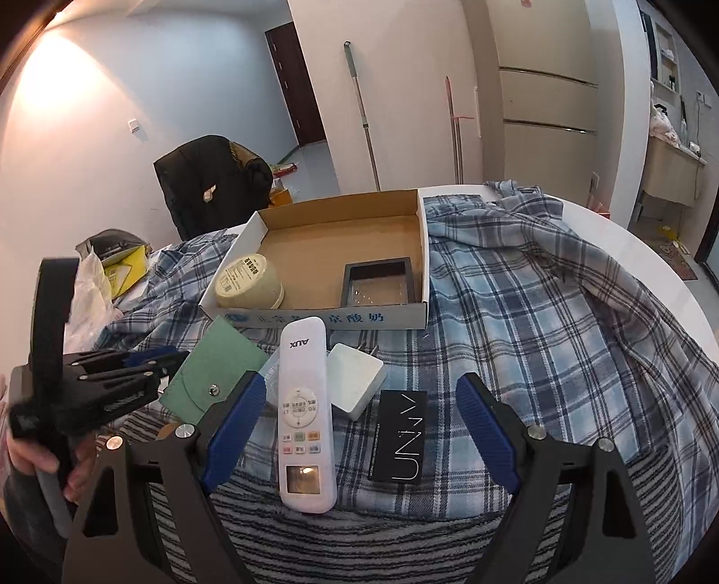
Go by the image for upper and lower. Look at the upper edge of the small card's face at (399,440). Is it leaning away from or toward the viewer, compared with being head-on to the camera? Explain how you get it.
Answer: Normal (right, down, forward): [-0.19, -0.70, -0.69]
Result: away from the viewer
